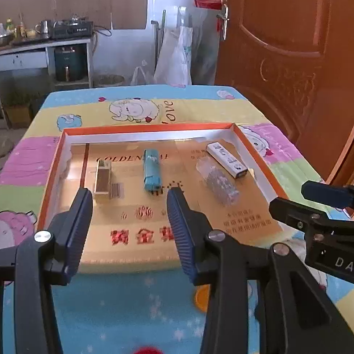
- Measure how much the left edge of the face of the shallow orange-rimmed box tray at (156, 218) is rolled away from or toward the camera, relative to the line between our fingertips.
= away by 1°
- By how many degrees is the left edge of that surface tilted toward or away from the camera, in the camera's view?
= toward by 6°
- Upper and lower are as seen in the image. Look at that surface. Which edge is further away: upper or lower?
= upper
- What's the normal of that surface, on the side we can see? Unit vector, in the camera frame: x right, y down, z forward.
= x=0.13, y=-0.70, z=-0.70
